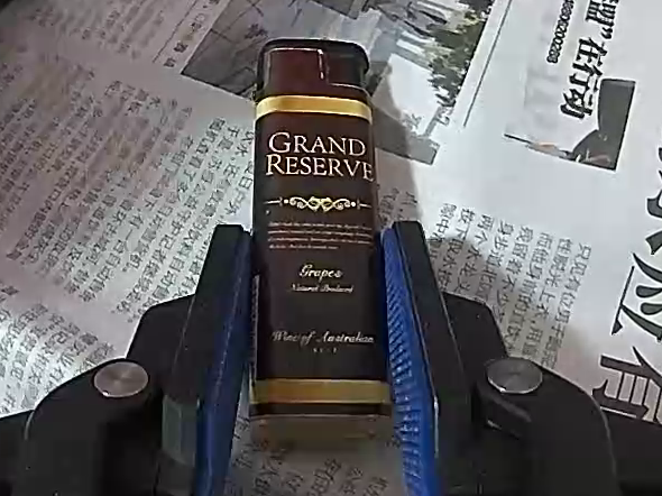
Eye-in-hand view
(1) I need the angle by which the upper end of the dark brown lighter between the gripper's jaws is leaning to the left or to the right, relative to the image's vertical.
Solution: 1 degree left.
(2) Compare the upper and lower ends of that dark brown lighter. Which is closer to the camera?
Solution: Lower.
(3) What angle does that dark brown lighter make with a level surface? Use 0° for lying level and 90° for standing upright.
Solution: 2 degrees.
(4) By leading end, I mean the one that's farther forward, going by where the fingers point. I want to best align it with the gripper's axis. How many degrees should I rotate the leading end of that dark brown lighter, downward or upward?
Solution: Turn it 43 degrees down.
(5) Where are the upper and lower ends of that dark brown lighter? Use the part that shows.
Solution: 314,39 and 319,443
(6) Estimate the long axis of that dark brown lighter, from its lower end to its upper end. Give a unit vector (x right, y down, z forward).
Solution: [-0.02, -0.95, 0.31]
